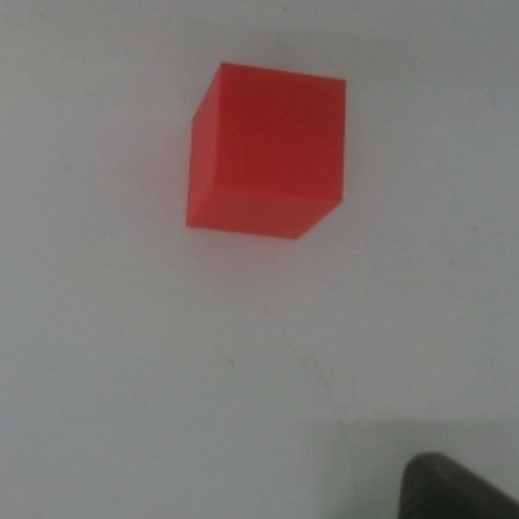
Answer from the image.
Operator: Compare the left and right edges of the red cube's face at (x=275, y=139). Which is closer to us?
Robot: left
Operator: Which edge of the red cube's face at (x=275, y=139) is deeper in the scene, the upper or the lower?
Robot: upper
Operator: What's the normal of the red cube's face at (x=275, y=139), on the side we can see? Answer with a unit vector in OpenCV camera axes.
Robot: x=0.30, y=-0.17, z=-0.94
